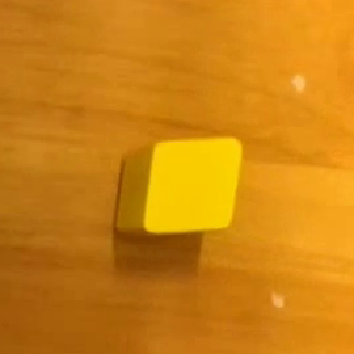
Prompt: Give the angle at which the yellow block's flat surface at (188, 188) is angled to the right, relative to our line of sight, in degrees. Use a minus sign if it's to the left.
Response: 13

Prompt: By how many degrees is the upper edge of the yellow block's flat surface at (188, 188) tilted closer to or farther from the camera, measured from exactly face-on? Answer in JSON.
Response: {"direction": "farther", "degrees": 1}

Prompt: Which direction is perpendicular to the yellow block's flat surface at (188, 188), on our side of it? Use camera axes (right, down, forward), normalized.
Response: x=0.22, y=-0.03, z=-0.98

